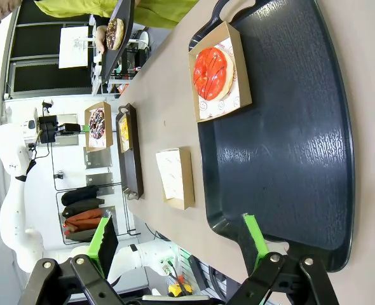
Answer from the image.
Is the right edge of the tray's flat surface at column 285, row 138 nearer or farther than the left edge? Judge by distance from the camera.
Nearer

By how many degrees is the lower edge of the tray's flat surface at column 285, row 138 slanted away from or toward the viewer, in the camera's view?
Away from the viewer by 3 degrees

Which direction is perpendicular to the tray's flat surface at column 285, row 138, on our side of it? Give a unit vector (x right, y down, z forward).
x=-0.86, y=0.08, z=-0.50

